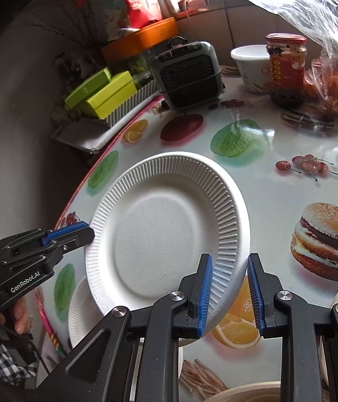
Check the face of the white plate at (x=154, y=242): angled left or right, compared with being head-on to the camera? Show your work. Normal (right, down, forward): (-0.51, -0.42, -0.75)
Result: left
